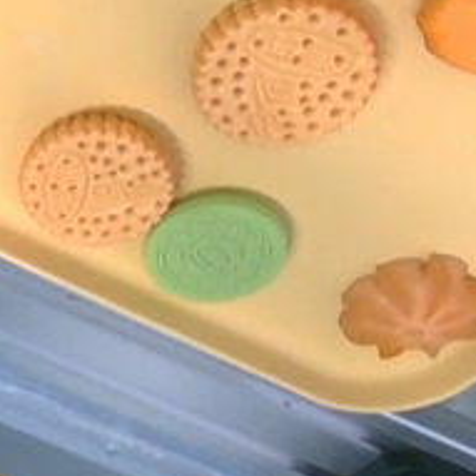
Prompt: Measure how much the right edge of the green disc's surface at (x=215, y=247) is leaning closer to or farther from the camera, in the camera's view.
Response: 7 degrees farther.

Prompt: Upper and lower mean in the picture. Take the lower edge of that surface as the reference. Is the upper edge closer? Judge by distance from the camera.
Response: Yes.

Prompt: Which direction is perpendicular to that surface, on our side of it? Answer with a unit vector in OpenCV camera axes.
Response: (0.11, 0.64, -0.76)

